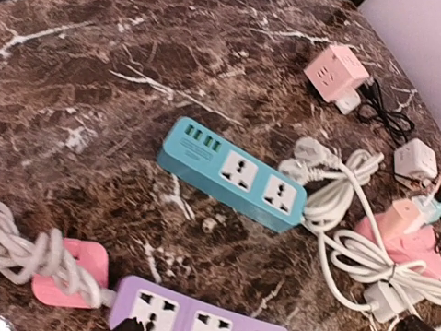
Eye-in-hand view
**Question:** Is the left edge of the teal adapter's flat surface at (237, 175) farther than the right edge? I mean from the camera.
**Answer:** No.

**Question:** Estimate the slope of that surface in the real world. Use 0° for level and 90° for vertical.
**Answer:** 1 deg.

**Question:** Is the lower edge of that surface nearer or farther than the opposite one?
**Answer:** Nearer.

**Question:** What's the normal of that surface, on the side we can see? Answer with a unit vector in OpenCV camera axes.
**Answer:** x=0.35, y=-0.40, z=-0.85

